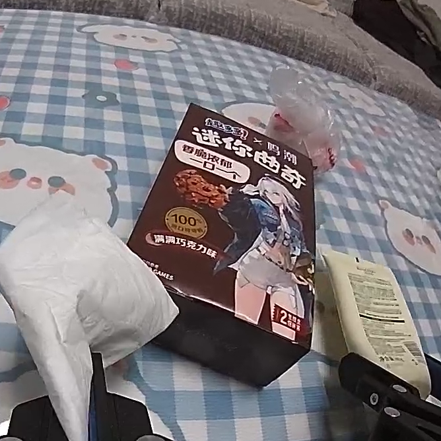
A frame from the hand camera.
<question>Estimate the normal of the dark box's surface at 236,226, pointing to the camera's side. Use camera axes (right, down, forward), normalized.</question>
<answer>(0.37, -0.66, -0.65)</answer>
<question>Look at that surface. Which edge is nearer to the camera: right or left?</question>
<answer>Left.</answer>
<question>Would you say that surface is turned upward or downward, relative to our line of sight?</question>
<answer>Up.</answer>
